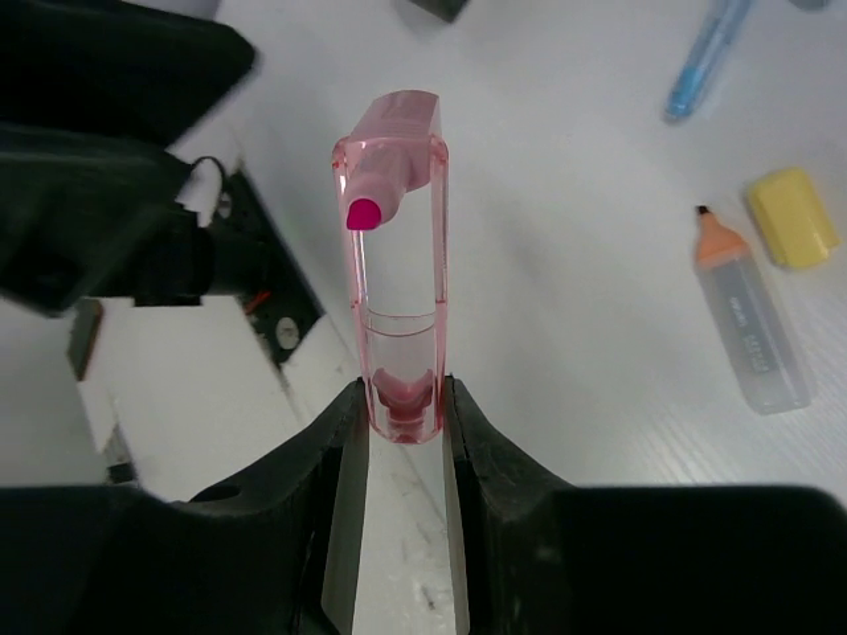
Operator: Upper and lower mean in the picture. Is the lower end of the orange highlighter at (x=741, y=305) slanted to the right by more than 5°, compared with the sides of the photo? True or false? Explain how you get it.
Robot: Ends: lower (x=781, y=411); upper (x=703, y=205)
Result: True.
